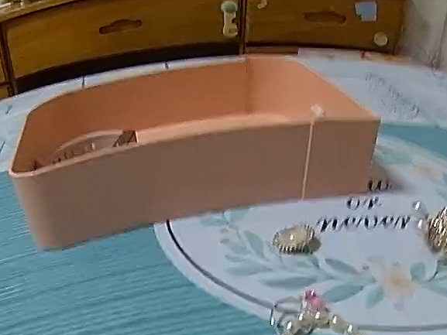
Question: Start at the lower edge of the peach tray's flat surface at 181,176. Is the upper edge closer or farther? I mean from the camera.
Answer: closer

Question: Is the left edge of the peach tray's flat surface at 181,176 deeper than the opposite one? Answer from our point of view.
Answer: no

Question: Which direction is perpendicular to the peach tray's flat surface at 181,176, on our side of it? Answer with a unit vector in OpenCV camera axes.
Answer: [0.23, 0.45, -0.86]

